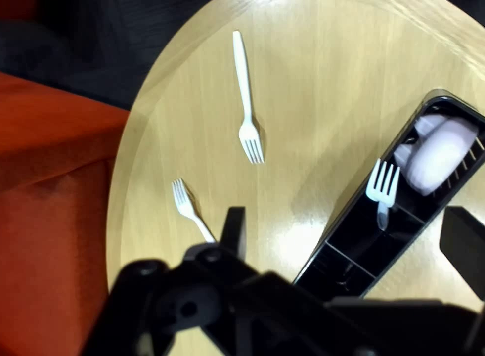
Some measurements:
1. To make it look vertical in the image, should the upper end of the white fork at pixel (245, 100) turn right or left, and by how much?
Turn it 7 degrees right
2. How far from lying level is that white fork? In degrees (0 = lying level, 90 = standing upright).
6 degrees
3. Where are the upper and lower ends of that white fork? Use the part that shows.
(237, 31) and (252, 164)
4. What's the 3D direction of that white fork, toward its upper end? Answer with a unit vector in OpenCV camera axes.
x=-0.12, y=-0.97, z=-0.19
